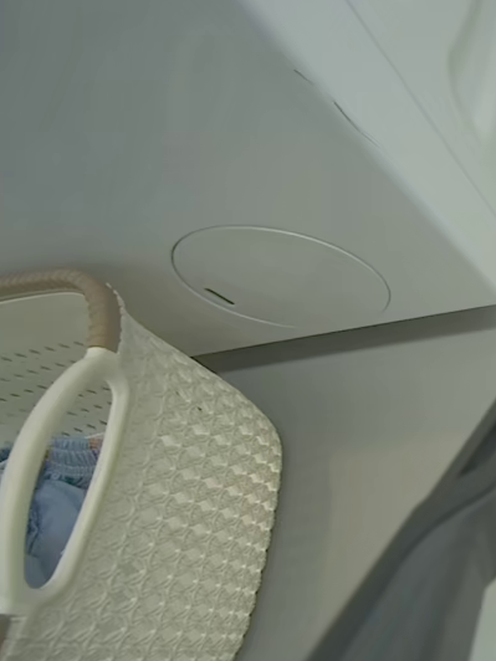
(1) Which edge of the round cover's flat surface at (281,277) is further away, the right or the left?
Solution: the left edge
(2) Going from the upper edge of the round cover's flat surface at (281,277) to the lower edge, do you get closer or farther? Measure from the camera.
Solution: farther
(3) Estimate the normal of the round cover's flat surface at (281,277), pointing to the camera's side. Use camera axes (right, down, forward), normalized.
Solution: [-0.19, 0.88, -0.44]
